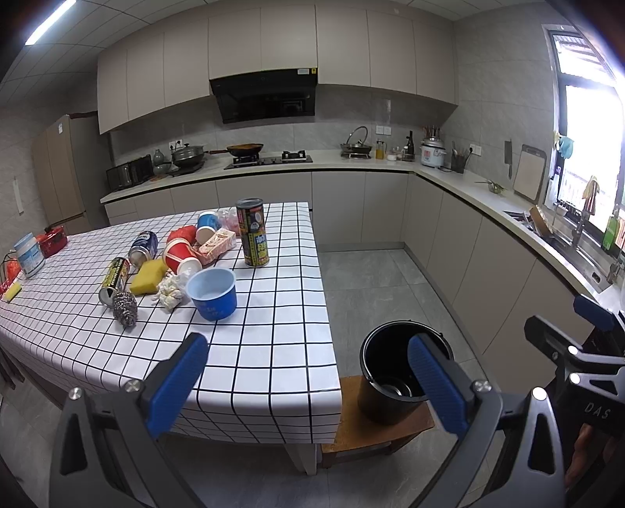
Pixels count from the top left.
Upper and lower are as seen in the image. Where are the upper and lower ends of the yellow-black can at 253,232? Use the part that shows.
248,198 and 258,266

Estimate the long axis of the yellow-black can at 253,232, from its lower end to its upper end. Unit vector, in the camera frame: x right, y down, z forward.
(-0.02, -0.87, -0.49)

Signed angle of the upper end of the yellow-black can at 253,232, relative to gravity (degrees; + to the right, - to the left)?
-1

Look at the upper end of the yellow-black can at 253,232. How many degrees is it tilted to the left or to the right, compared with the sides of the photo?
to the left by 8°

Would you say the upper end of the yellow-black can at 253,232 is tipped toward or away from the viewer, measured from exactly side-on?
toward the viewer

